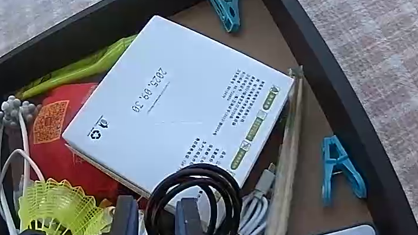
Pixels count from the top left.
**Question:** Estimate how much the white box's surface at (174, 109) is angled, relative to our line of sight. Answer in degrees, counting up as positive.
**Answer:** 31

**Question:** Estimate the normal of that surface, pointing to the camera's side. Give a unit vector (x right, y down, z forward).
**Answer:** [0.02, -0.50, -0.87]

